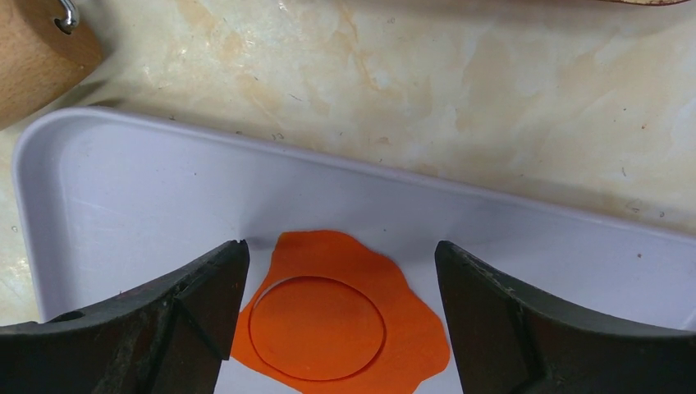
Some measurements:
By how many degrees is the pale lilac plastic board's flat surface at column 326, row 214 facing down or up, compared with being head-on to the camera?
28 deg down
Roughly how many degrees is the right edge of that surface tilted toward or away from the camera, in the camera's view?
5 deg toward
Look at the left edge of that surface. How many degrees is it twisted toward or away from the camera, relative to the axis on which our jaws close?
2 deg away
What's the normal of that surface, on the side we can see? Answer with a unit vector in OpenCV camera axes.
(-0.02, 0.43, -0.90)
